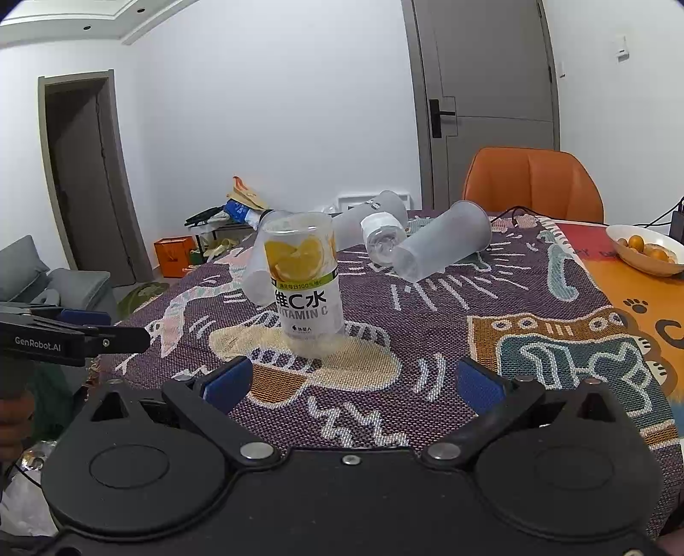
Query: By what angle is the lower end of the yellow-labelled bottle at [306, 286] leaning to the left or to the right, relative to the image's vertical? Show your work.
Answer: Ends: lower [319, 357]; upper [294, 213]
Result: 10° right
